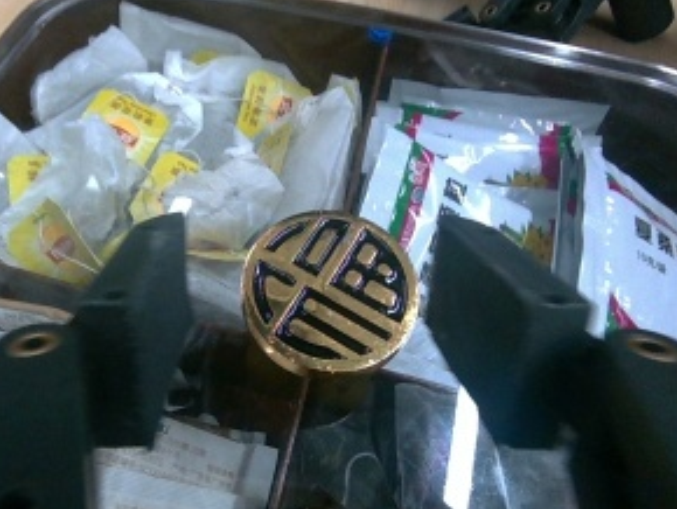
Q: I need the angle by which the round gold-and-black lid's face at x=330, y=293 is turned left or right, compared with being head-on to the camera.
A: 7° right
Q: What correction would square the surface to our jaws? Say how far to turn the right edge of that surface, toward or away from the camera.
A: 0°
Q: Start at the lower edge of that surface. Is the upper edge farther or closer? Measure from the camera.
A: Farther
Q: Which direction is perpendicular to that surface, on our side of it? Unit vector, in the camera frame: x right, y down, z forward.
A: [0.13, -0.41, -0.90]
